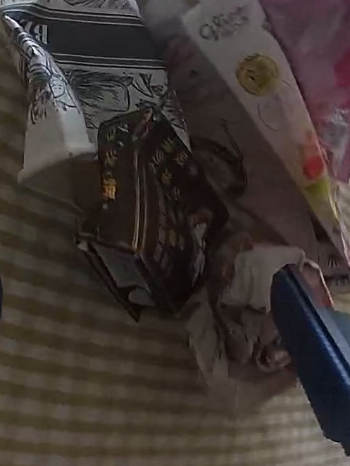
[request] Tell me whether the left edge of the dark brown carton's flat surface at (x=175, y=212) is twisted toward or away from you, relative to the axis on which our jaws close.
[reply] Toward.
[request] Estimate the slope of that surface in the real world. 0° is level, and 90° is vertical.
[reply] 8 degrees.
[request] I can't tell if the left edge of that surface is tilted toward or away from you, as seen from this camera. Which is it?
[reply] Toward.
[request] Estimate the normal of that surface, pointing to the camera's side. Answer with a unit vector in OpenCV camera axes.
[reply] [0.73, -0.07, -0.68]
